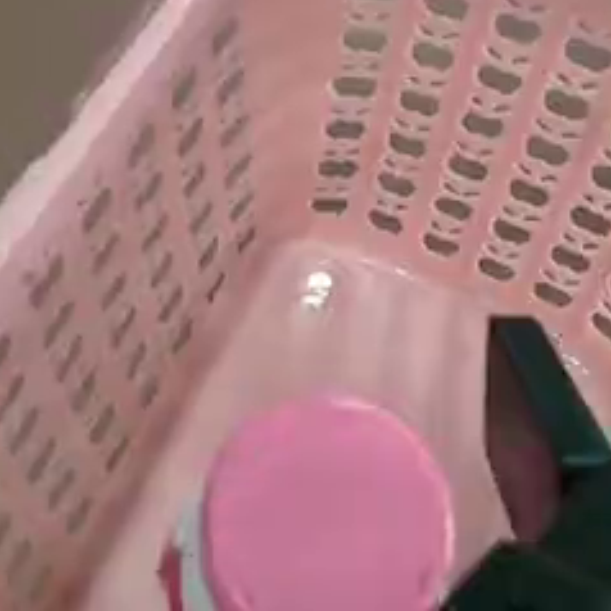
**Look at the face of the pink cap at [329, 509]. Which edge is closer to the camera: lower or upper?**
The lower edge

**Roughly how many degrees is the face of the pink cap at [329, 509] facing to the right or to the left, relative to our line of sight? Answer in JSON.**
{"direction": "right", "degrees": 7}

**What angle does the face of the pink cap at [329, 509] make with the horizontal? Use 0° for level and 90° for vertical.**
8 degrees

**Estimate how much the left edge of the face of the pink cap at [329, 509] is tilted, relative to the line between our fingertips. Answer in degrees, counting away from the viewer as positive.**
-5

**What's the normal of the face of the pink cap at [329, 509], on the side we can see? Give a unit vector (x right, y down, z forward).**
[0.10, -0.54, -0.84]

